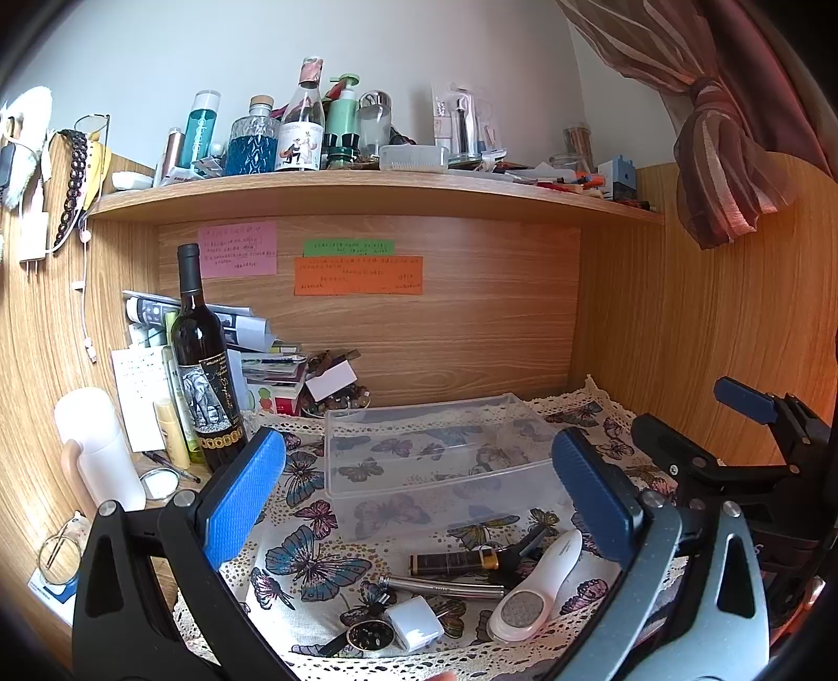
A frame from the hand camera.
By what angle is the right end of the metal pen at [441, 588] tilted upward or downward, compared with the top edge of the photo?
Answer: 6 degrees downward.
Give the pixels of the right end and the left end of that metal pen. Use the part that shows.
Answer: [504, 592] and [379, 579]
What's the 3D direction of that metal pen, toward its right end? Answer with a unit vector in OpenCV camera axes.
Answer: x=0.99, y=0.10, z=-0.12
